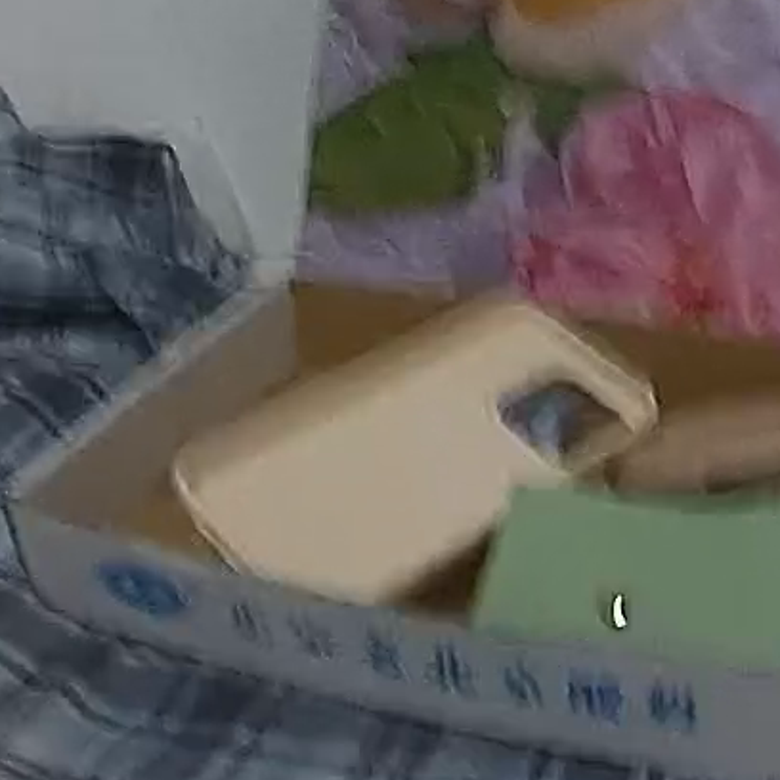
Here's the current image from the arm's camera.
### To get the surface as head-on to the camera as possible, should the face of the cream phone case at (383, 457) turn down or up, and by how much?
Turn it down by 45 deg

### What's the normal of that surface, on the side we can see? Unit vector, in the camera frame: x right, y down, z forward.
[0.08, -0.75, -0.66]

